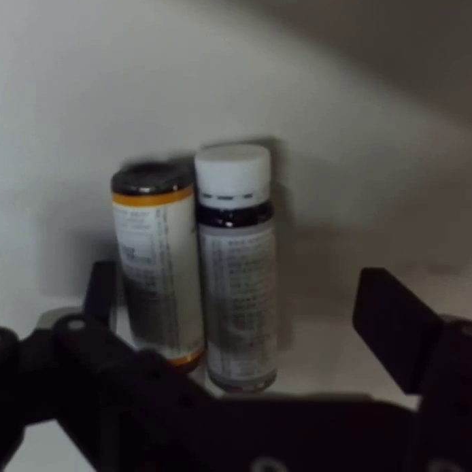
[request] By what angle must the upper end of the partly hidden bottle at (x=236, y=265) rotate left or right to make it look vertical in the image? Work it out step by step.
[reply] Ends: upper (x=231, y=144); lower (x=242, y=391)
Result: Turn it right by 3°.
